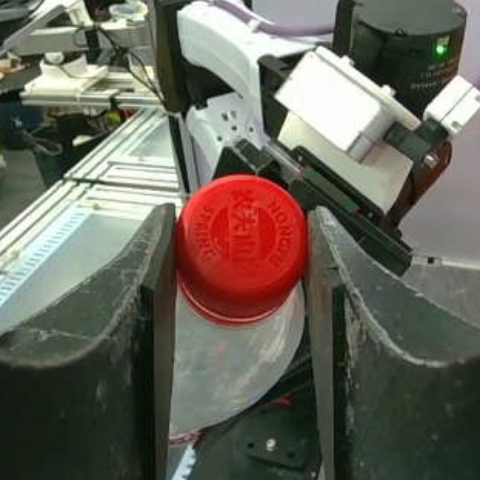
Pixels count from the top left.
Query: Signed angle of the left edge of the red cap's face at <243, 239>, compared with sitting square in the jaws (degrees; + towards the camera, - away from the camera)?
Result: 5
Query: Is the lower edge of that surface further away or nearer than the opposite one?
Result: nearer
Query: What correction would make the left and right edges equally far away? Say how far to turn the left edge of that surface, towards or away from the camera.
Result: turn it away from the camera by 5 degrees
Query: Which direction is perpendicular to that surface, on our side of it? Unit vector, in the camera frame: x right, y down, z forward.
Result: x=0.08, y=-0.26, z=-0.96
